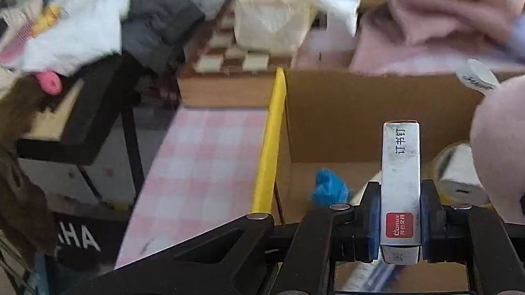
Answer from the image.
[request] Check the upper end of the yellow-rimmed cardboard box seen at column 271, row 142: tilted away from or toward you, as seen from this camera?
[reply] Away from me.
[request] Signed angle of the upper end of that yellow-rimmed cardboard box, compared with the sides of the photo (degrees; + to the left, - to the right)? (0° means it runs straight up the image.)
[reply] -8
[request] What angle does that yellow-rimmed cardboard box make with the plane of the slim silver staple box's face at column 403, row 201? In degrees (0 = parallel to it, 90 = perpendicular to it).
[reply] 4 deg.
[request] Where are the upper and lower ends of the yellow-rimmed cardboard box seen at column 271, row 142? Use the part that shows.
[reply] column 283, row 69 and column 263, row 215
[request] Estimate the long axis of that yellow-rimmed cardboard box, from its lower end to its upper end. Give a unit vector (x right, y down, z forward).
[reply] [0.12, -0.71, 0.69]
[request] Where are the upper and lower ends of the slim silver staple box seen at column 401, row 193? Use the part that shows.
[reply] column 403, row 121 and column 400, row 265
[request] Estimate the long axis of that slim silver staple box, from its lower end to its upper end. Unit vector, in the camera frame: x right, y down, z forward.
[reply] [0.26, -0.77, 0.58]
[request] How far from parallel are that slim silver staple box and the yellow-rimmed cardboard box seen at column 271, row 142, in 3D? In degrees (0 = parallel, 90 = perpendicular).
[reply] 11 deg.
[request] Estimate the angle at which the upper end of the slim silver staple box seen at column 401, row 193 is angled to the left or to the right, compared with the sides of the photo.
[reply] To the right by 1 deg.
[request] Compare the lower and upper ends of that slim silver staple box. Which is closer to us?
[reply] The lower end.
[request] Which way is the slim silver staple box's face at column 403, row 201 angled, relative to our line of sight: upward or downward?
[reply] Upward.
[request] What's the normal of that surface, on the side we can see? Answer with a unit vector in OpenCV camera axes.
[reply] [-0.34, -0.64, -0.69]
